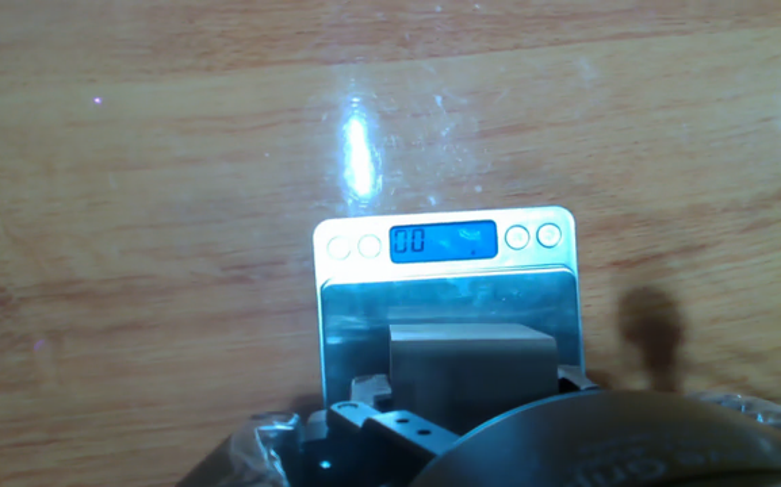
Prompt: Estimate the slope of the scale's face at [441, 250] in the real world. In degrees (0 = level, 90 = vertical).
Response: 6°

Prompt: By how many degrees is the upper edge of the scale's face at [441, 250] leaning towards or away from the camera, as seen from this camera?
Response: Away by 6°

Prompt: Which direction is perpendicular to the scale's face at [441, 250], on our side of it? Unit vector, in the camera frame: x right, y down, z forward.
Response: x=0.03, y=-0.11, z=-0.99

